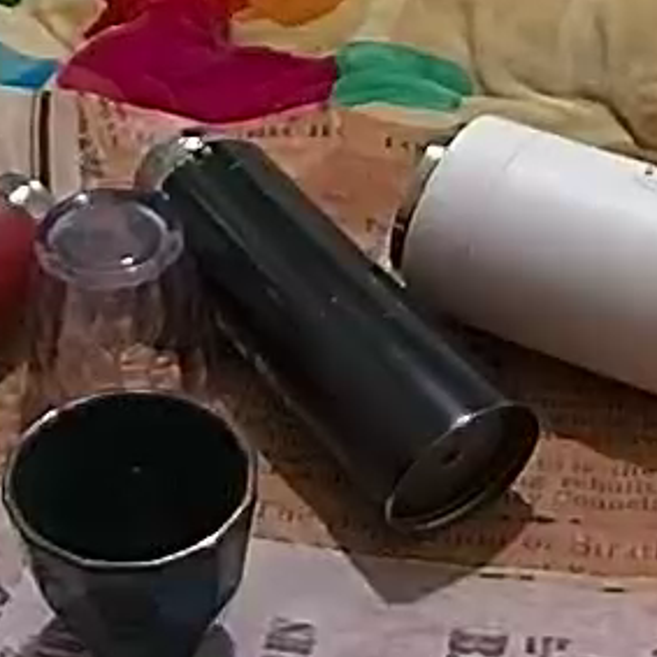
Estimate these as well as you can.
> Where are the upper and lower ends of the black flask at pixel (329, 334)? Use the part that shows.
(181, 144) and (481, 517)
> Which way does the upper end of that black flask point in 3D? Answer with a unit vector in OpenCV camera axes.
[-0.50, -0.65, 0.58]
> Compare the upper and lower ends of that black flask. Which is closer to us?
lower
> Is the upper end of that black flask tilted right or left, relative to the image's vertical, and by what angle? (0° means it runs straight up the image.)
39 degrees left
